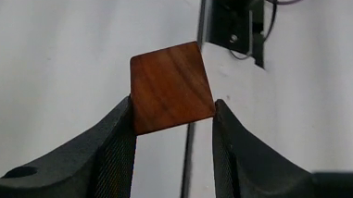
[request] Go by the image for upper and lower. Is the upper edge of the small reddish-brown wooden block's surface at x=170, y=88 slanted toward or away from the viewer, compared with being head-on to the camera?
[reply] Away from the viewer
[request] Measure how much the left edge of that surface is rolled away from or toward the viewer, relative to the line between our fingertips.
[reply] Away from the viewer by 9°
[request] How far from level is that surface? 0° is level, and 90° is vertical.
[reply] 37°
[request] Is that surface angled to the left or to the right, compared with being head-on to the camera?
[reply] To the left
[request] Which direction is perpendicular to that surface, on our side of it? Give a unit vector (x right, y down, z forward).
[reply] [-0.18, -0.63, -0.75]
